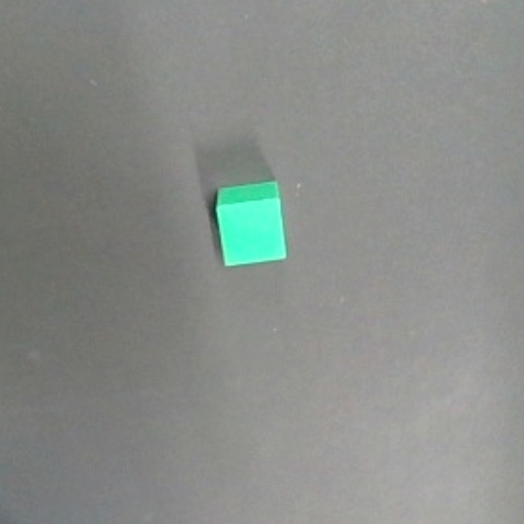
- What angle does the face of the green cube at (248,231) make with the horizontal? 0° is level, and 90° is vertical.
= 2 degrees
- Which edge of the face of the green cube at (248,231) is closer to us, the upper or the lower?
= the upper edge
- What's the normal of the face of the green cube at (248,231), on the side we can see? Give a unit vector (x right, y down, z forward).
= x=0.01, y=0.36, z=-0.93
